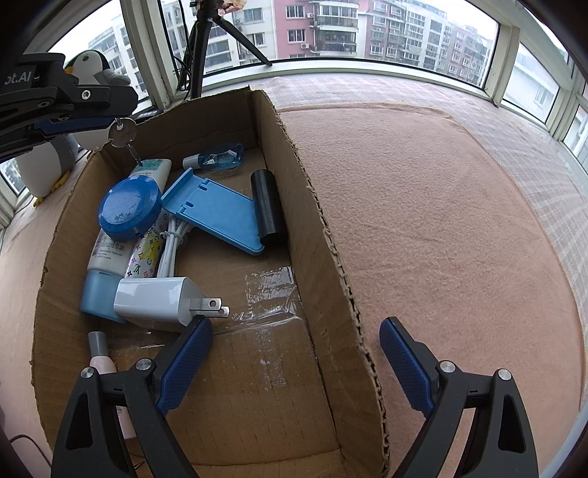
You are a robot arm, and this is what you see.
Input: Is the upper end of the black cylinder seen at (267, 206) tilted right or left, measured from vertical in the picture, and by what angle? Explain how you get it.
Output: Ends: upper (261, 169); lower (274, 243)
Result: 10 degrees left
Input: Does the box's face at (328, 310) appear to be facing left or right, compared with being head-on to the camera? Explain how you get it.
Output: Normal (right, down, forward): (-0.97, 0.13, -0.22)
Result: left
